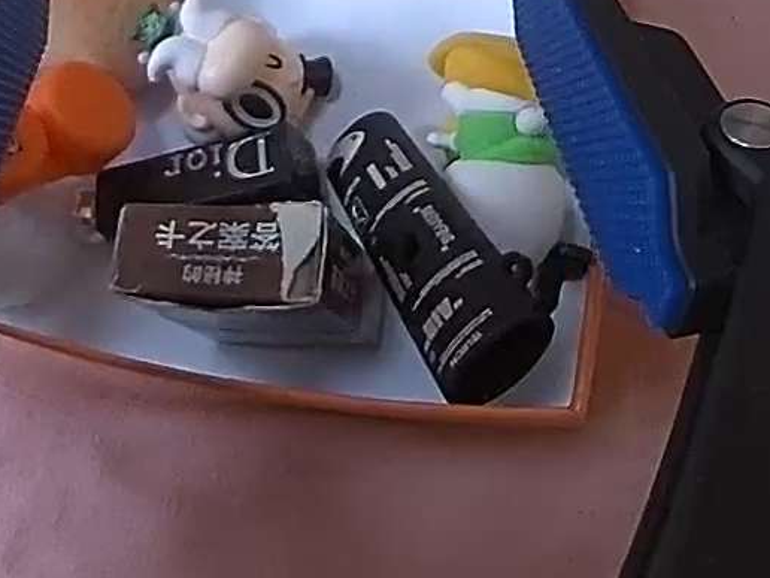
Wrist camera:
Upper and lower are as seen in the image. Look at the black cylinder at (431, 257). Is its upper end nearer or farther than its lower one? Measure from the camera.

farther

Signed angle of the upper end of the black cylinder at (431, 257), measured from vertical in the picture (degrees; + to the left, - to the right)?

33

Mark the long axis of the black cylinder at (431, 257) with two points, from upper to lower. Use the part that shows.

(348, 124) and (516, 386)

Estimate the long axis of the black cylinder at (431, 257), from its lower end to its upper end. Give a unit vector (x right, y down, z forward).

x=-0.29, y=-0.58, z=0.76

